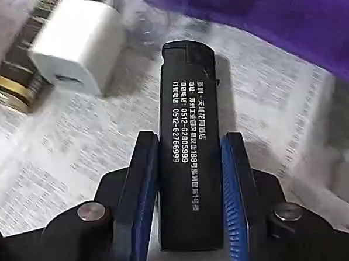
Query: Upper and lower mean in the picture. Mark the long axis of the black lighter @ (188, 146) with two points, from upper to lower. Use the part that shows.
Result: (185, 40) and (192, 252)
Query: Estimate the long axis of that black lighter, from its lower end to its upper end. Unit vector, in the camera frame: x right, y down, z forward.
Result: x=-0.01, y=-0.93, z=0.37
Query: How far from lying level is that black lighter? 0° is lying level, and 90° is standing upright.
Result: 1°.
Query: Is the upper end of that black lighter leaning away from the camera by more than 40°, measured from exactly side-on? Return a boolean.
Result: False
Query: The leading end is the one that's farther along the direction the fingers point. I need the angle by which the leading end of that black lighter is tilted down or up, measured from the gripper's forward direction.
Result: 41° up.
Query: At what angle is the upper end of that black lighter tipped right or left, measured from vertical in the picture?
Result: 2° left.
